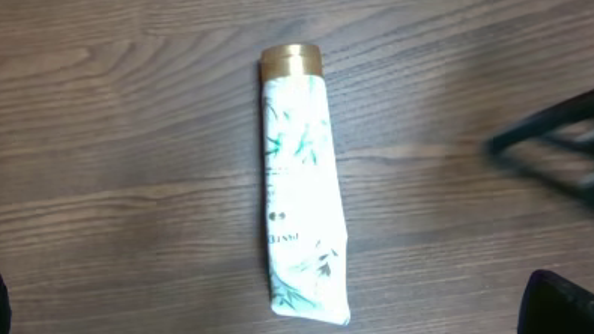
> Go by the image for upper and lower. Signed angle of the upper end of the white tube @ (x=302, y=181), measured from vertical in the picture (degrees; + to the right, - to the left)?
-5
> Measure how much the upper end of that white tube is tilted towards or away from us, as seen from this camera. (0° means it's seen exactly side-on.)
away by 2°
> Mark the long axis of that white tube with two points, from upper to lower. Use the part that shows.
(x=290, y=45) and (x=314, y=325)
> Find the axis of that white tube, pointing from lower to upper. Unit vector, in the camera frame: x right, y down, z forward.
x=-0.08, y=-0.99, z=0.06
